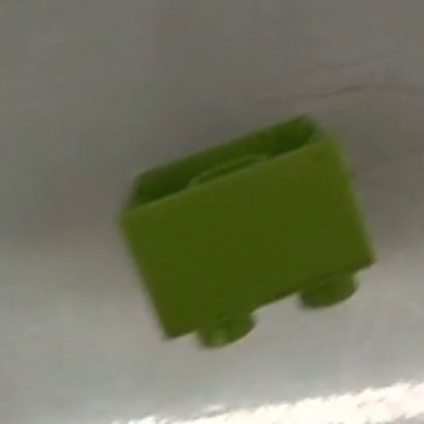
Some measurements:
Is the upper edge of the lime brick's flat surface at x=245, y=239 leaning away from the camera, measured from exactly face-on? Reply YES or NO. NO
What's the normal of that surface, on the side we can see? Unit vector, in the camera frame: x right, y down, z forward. [-0.04, 0.21, -0.98]
